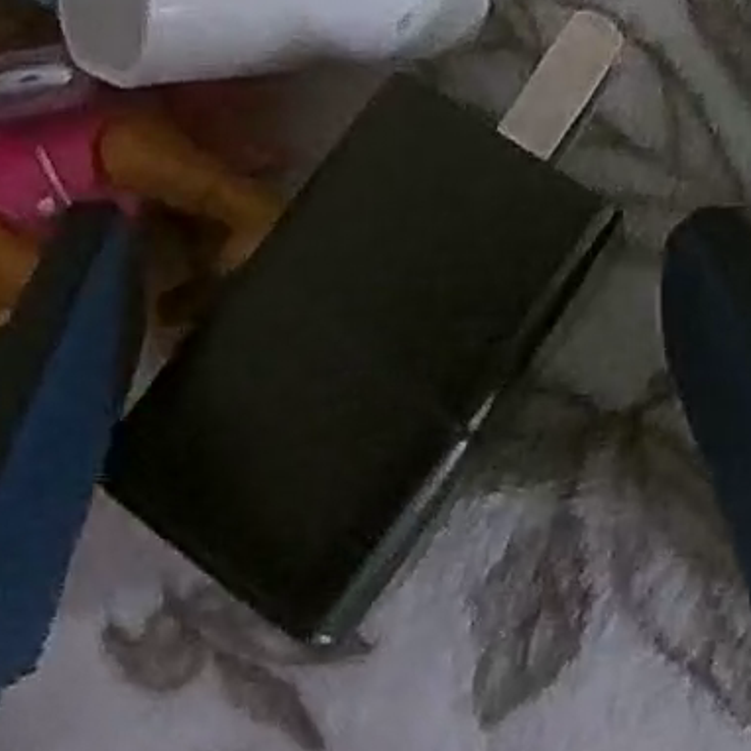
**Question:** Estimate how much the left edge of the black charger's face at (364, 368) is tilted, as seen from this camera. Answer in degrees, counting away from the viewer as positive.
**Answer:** 12

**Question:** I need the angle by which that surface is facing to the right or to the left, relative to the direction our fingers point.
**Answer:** left by 13°

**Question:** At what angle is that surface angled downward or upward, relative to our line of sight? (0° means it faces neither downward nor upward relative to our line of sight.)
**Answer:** down by 1°

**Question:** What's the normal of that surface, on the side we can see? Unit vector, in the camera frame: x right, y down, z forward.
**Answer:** [-0.19, 0.02, -0.98]

